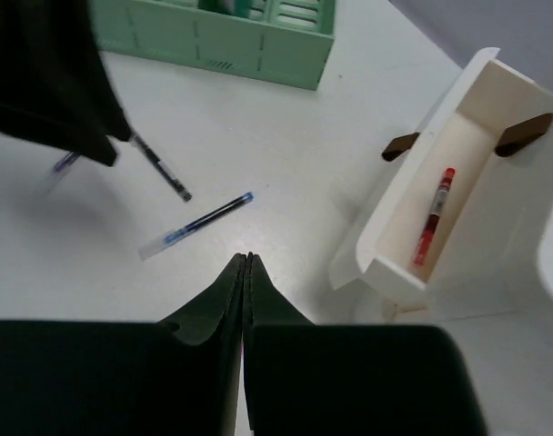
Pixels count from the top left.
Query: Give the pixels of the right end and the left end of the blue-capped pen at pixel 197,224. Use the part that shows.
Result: 253,195 and 139,255
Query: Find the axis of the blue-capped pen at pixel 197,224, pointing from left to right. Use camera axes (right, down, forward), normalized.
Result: (0.84, -0.46, 0.27)
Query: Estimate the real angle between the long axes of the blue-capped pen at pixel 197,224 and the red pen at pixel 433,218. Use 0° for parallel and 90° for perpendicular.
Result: 32 deg
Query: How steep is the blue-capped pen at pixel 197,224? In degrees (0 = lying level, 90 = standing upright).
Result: 1 deg
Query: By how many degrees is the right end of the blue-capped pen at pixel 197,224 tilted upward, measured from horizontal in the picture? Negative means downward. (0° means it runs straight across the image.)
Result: 28
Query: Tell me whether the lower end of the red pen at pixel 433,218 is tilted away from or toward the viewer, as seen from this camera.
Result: toward the viewer
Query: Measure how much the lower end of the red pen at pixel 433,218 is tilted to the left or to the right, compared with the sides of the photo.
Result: to the left by 19 deg
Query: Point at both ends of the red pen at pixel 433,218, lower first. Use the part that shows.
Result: 416,266 and 450,168
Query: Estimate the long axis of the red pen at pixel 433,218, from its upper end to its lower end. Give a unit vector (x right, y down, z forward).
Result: (-0.43, 0.83, -0.35)
